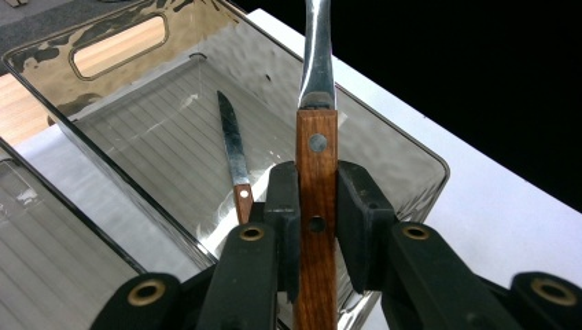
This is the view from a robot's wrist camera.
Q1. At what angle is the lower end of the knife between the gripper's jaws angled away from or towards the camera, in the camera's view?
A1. 3° away from the camera.

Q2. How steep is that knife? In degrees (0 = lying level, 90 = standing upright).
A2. 33°.

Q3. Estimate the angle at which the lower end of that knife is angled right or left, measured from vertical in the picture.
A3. 0°.

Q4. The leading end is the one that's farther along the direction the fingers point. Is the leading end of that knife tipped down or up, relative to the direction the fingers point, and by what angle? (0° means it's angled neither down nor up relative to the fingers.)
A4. 74° up.

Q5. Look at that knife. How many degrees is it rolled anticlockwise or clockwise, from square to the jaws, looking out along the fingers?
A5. 0°.

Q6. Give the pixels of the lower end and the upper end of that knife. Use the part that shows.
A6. (317, 329) and (317, 0)

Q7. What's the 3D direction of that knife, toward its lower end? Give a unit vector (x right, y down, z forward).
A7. [0.00, 1.00, 0.05]

